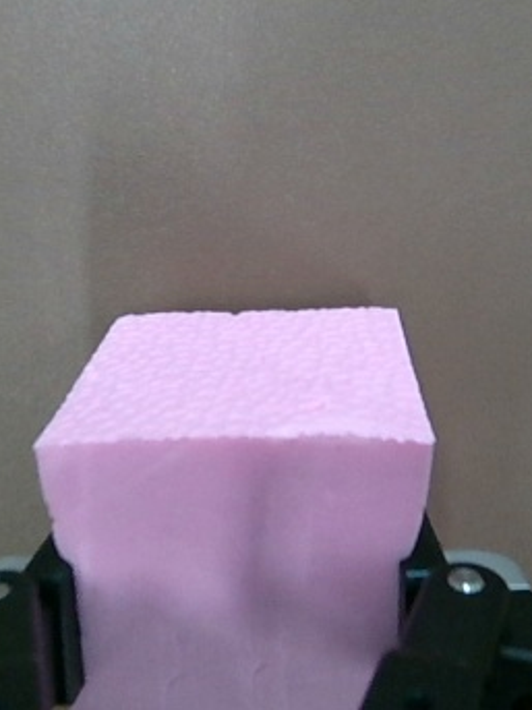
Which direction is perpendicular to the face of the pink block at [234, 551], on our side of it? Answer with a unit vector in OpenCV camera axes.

[-0.01, 0.40, -0.92]

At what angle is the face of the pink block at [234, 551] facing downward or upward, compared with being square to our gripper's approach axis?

7° down

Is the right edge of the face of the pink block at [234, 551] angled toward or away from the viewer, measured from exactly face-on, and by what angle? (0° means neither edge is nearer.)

3° toward

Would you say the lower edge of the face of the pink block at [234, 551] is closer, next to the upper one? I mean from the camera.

no

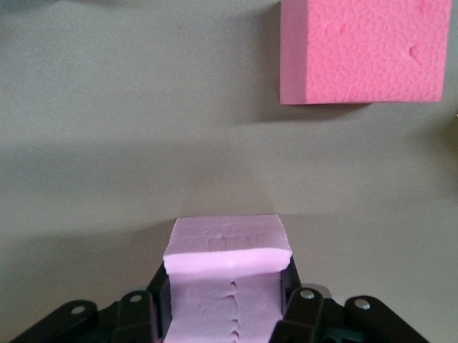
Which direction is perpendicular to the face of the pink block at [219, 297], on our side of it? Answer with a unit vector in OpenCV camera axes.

[0.00, 0.08, -1.00]

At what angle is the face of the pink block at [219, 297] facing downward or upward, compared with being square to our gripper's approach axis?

4° up

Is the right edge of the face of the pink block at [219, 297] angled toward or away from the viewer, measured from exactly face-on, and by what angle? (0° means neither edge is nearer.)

1° toward

